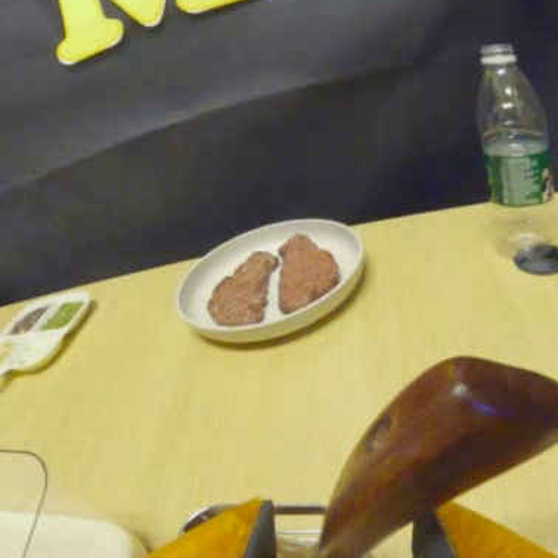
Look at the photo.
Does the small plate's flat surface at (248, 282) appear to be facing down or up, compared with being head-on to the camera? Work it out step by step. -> Normal (right, down, forward): (-0.36, -0.77, -0.52)
Result: Up.
